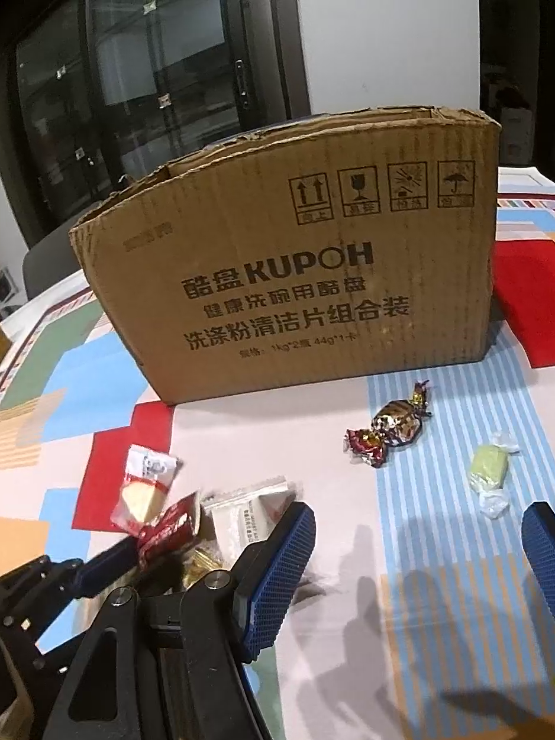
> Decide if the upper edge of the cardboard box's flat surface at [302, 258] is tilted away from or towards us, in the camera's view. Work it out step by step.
Normal (right, down, forward): [-0.13, 0.71, -0.69]
Result: towards us
